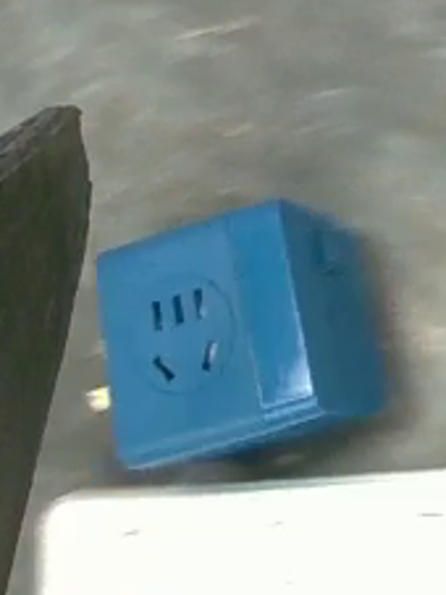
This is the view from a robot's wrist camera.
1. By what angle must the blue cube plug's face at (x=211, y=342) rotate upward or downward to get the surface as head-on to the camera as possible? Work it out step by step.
Normal (right, down, forward): [-0.46, -0.03, -0.89]
Result: 0°
